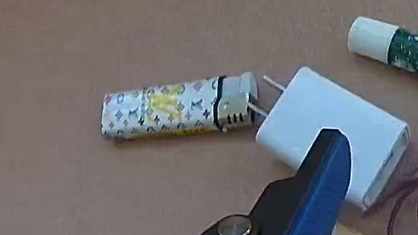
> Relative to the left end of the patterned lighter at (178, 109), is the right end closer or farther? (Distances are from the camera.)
closer
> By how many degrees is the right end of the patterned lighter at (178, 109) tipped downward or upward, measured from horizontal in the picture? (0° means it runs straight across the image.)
upward by 6 degrees
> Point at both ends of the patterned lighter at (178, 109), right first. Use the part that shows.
(259, 100) and (99, 117)
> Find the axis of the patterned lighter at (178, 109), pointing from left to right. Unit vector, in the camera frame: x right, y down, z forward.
[0.90, -0.11, -0.43]
